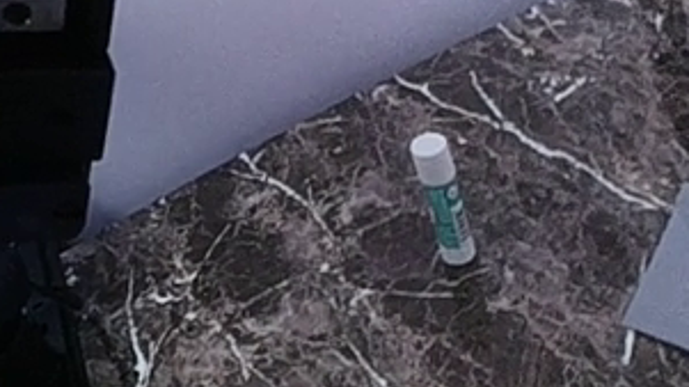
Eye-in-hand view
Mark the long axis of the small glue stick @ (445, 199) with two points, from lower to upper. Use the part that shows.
(462, 265) and (424, 133)
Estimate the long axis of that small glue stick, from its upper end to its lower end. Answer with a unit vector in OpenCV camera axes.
x=0.30, y=0.75, z=0.60
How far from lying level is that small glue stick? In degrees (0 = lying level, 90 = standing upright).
89 deg
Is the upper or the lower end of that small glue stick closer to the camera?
upper
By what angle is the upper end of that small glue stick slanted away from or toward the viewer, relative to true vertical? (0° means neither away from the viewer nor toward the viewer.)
1 deg toward
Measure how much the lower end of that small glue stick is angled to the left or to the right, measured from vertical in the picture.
16 deg right
